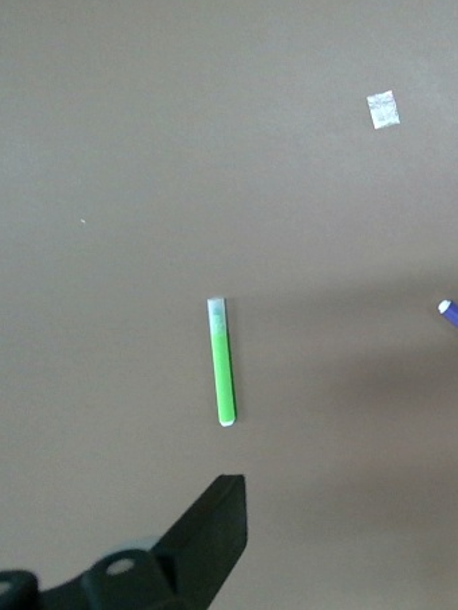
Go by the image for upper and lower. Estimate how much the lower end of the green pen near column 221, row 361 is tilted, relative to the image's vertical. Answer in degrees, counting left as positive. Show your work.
Ends: lower column 228, row 426; upper column 215, row 297
Result: -5
